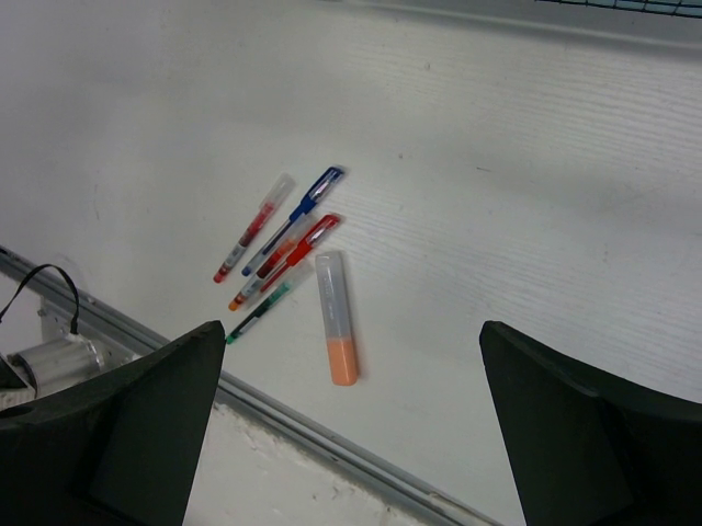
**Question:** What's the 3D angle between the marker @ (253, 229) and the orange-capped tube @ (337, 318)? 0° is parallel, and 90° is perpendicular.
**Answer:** 55°

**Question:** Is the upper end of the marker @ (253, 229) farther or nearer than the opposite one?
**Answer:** nearer

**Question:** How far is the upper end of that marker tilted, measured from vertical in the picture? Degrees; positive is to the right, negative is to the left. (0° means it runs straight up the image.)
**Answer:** 35

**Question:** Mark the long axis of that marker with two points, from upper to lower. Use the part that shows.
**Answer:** (290, 176) and (216, 282)

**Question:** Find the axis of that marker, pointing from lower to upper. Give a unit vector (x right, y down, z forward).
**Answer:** (0.59, -0.65, -0.47)

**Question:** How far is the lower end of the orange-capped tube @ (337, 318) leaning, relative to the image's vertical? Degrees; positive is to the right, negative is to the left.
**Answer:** 8

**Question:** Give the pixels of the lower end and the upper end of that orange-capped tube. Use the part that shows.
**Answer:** (346, 385) and (328, 252)

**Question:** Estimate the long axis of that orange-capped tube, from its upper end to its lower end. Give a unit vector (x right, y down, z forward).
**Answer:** (0.14, 0.99, 0.00)

